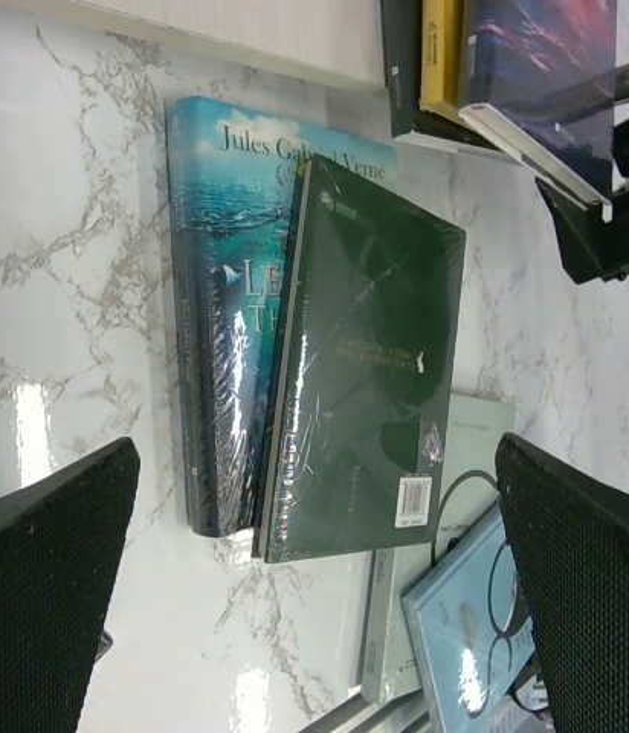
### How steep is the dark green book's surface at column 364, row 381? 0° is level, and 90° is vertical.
0 degrees

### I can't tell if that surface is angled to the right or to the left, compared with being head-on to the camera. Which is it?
right

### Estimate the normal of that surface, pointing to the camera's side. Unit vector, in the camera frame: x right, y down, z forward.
(0.69, 0.04, -0.73)

